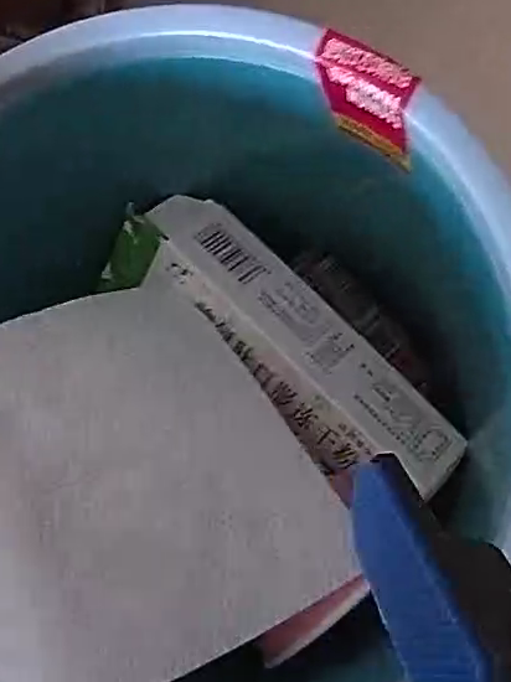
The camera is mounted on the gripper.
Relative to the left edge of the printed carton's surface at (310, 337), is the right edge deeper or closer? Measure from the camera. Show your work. Normal (right, down, forward): [0.21, -0.45, -0.87]
Result: Deeper.
